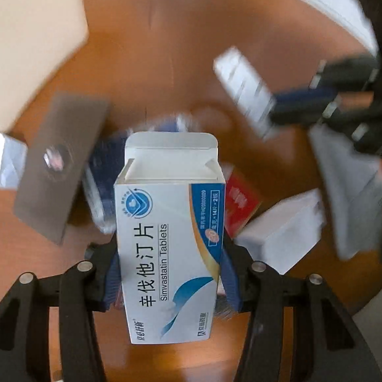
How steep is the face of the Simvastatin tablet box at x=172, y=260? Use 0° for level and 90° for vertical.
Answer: 5 degrees
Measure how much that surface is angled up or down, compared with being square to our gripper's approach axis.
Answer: up by 14 degrees
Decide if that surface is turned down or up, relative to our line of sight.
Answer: down
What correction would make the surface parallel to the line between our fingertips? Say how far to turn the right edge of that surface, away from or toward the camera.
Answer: turn it toward the camera by 3 degrees
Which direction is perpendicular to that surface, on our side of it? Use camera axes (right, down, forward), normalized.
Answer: x=0.18, y=0.10, z=-0.98
